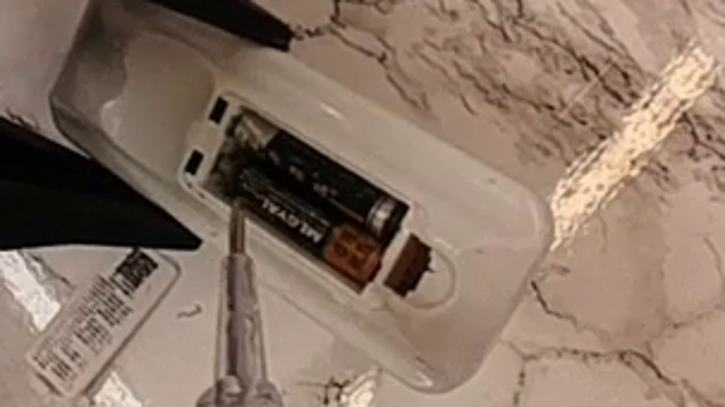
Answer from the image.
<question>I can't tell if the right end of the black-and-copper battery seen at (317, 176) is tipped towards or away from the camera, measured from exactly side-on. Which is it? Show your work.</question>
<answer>Ends: right (399, 227); left (234, 124)
Axis, left to right (right, down, forward): (0.81, 0.50, -0.32)
Result: towards</answer>
